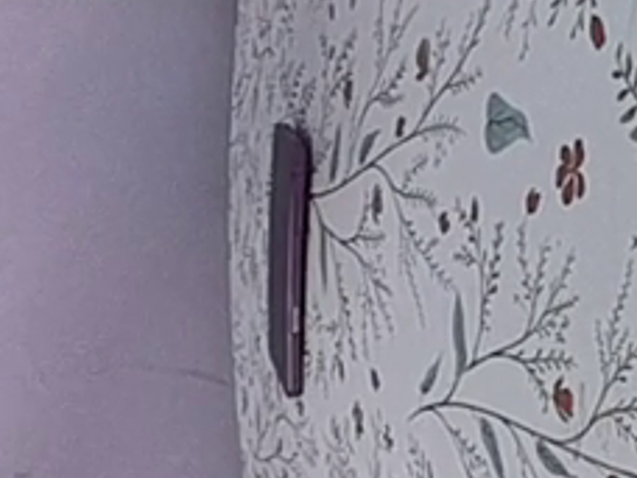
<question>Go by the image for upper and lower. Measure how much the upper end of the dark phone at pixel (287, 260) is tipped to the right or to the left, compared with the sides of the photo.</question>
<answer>Right by 2°.</answer>
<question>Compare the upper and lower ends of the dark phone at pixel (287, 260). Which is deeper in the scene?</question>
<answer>Lower.</answer>
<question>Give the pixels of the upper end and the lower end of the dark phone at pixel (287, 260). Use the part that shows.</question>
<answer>(294, 125) and (286, 395)</answer>
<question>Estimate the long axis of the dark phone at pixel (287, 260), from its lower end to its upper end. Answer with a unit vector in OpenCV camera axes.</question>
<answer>(0.06, -0.96, -0.26)</answer>
